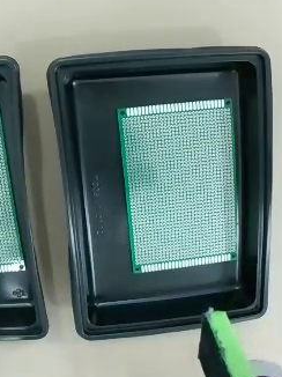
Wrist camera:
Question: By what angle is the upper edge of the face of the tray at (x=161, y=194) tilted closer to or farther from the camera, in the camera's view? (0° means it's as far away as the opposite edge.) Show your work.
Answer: Normal (right, down, forward): [0.12, 0.25, -0.96]
Result: 16 degrees closer to the camera.

